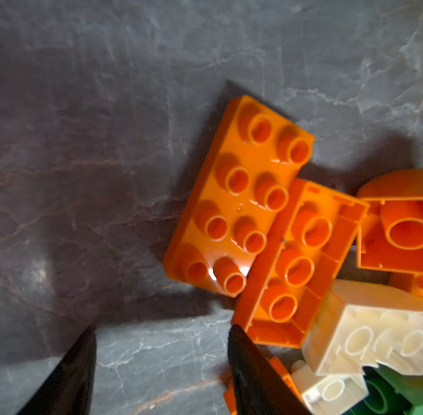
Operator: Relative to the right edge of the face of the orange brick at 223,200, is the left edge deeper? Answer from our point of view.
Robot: Nope
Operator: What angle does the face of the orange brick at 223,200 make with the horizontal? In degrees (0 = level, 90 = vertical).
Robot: 2 degrees
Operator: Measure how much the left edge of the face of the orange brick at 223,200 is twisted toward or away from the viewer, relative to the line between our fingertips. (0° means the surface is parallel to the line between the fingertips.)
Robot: 10 degrees toward the viewer
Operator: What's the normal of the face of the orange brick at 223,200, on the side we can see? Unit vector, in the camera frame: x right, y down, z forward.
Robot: (0.36, 0.27, -0.89)
